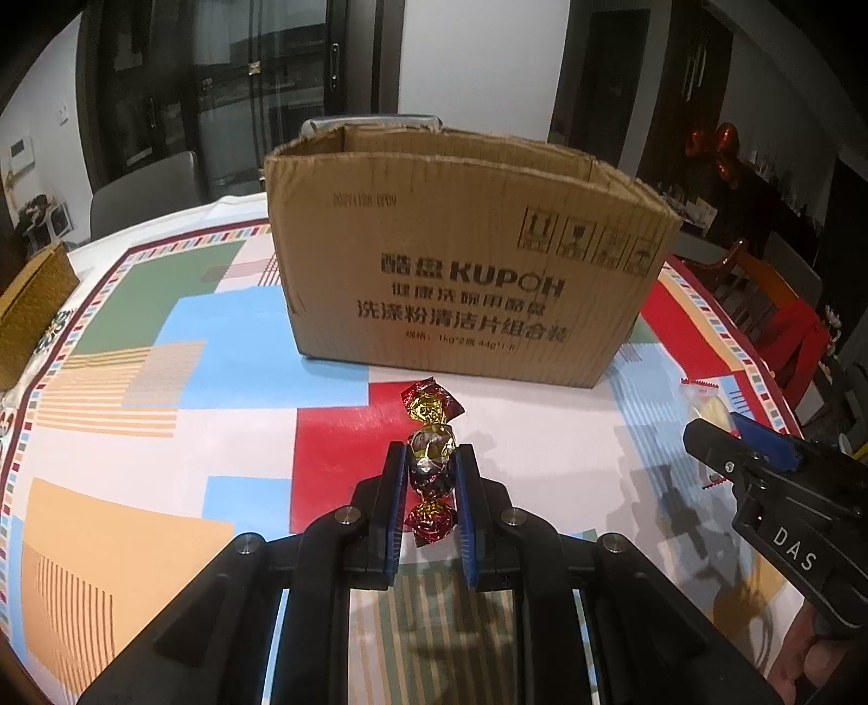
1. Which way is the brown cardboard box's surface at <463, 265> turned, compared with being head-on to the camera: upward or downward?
Downward
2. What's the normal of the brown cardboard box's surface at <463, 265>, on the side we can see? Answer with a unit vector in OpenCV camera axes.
[-0.08, 0.71, -0.70]
